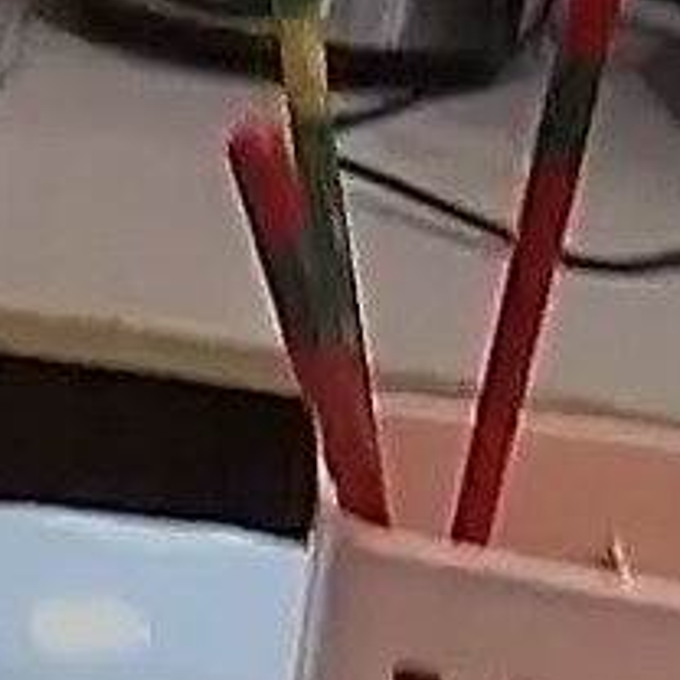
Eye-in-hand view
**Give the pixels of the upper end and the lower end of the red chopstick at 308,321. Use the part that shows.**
243,116 and 374,527

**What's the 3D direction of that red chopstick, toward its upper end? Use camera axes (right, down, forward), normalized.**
(-0.23, -0.77, -0.60)

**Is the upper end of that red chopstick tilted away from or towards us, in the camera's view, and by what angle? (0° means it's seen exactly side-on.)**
Towards us by 36 degrees.

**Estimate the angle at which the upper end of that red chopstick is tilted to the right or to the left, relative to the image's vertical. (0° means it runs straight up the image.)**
To the left by 18 degrees.

